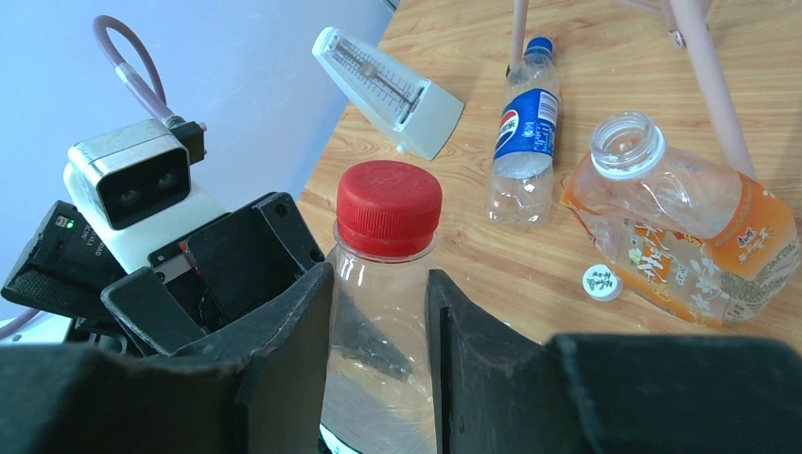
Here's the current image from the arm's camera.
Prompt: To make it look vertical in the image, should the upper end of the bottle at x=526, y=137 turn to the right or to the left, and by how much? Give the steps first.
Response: Ends: upper x=539, y=37; lower x=513, y=228
Result: Turn it 8 degrees to the left

